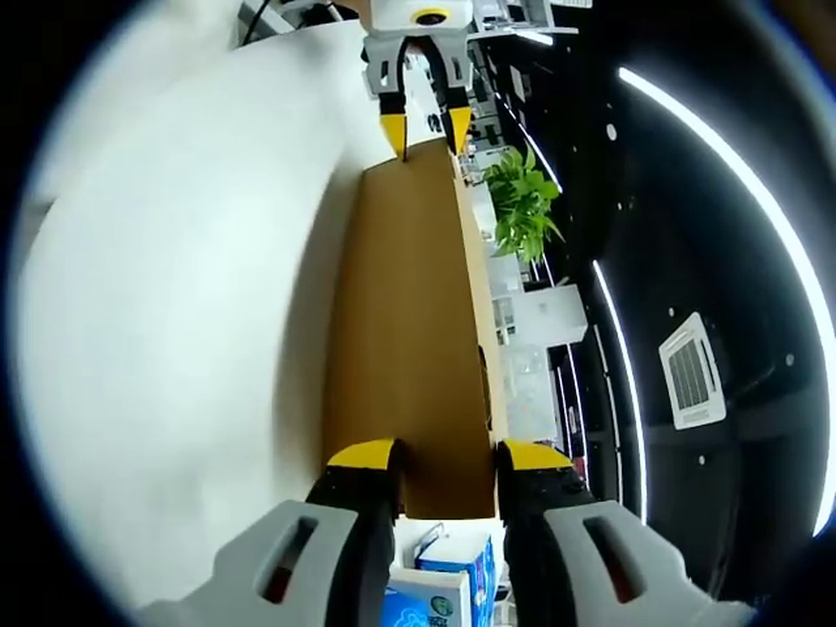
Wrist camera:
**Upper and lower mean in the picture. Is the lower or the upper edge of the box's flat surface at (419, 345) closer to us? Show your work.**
Normal (right, down, forward): (-0.45, -0.38, -0.81)
Result: the lower edge

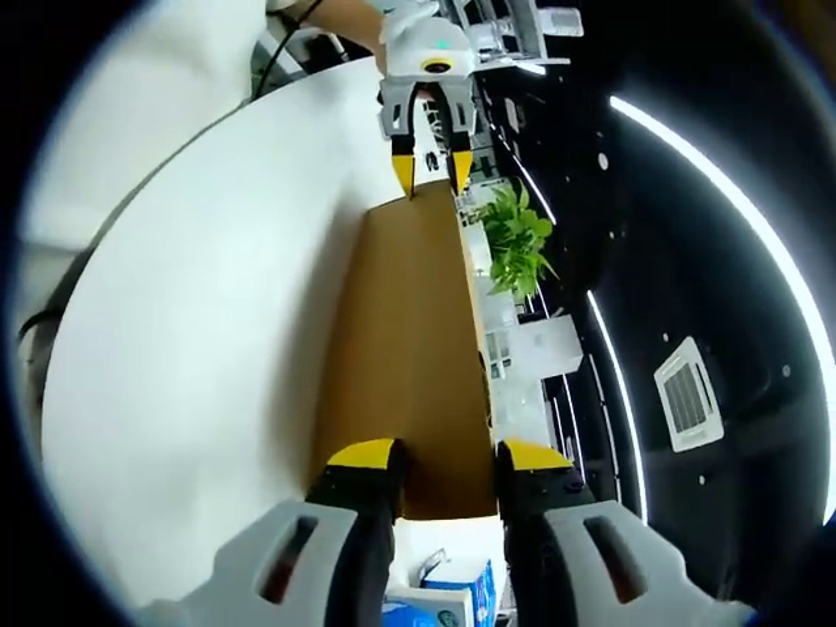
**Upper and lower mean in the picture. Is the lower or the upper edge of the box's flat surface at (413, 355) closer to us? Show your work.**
Normal (right, down, forward): (-0.44, -0.58, -0.68)
Result: the lower edge

